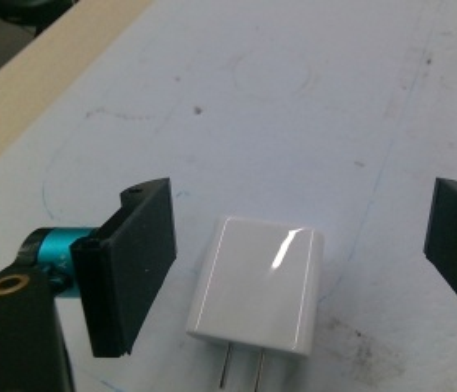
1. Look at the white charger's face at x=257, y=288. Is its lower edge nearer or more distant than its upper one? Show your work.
Normal (right, down, forward): [-0.14, -0.47, -0.87]
Result: Nearer
